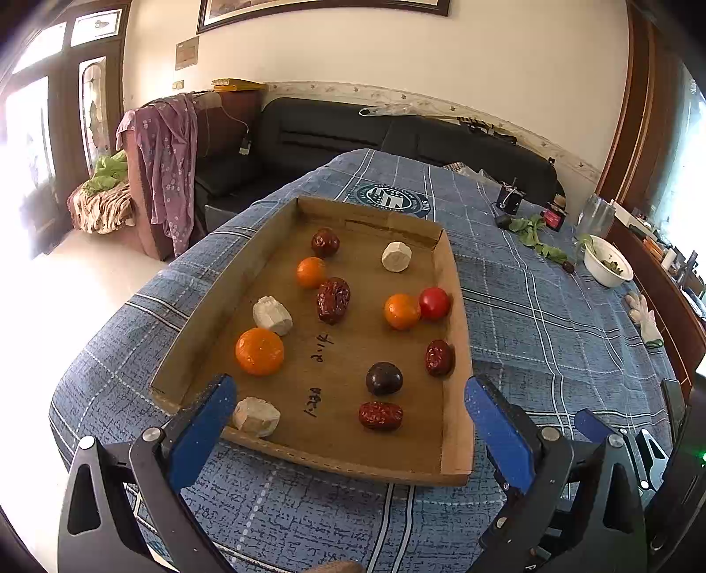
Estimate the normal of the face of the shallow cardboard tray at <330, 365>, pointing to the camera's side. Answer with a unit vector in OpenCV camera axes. (0.14, -0.74, -0.66)
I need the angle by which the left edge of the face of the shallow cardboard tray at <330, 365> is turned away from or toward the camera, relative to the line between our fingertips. Toward the camera by 7°.
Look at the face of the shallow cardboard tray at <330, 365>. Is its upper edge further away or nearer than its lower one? Further away.
